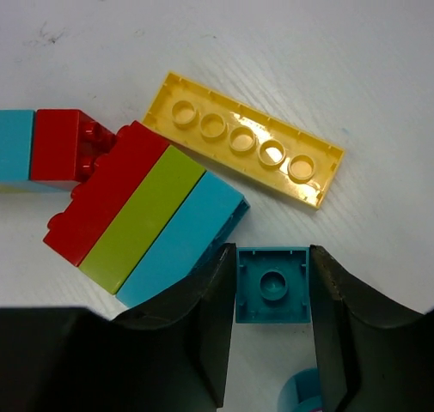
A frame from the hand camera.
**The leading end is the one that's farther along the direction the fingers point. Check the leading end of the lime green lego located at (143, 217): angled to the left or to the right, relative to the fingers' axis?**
Right.

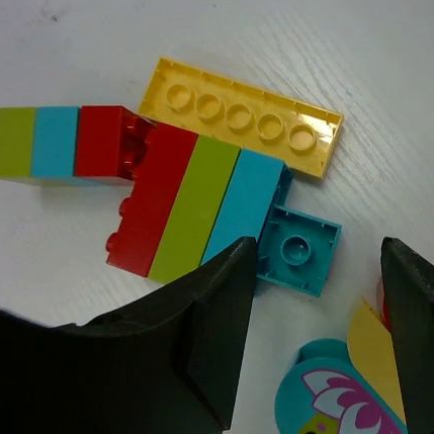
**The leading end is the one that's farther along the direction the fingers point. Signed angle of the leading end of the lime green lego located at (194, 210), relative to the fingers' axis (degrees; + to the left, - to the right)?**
-23

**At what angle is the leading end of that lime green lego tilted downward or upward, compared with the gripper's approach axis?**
35° up.

